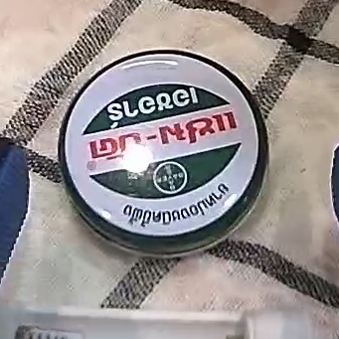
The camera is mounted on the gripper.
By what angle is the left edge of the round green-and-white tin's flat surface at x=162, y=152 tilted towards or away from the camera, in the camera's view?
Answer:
3 degrees away from the camera
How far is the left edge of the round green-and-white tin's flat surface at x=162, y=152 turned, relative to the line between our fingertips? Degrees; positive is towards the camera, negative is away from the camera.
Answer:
-1
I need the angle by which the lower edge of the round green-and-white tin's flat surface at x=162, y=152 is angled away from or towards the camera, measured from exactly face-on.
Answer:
17 degrees towards the camera
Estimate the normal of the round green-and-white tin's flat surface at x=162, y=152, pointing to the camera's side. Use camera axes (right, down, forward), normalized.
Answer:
(-0.03, -0.26, -0.97)
